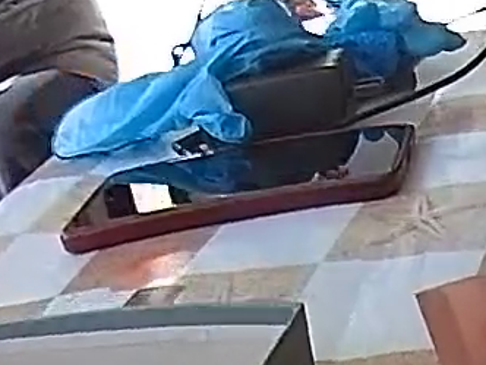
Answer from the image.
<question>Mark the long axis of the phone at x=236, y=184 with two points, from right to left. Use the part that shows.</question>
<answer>x=415, y=155 and x=60, y=228</answer>
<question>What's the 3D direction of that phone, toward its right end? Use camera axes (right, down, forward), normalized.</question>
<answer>x=0.96, y=-0.14, z=-0.25</answer>
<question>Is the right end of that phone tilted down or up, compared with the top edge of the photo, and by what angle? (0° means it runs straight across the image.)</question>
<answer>12° up</answer>
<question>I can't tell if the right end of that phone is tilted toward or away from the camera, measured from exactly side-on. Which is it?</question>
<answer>toward</answer>
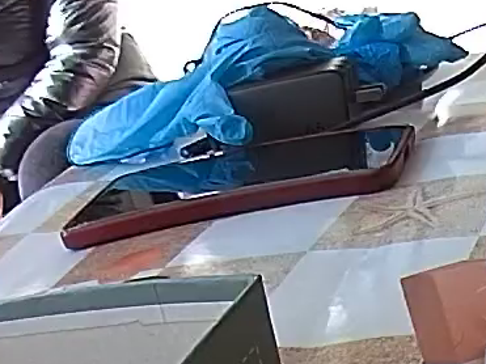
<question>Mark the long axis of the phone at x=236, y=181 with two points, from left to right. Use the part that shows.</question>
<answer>x=59, y=225 and x=416, y=156</answer>
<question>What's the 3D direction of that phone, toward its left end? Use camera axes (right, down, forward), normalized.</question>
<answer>x=-0.93, y=0.13, z=0.35</answer>
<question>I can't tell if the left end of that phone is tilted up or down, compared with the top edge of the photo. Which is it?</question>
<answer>down</answer>
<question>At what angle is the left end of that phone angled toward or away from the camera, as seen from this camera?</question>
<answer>22° away</answer>
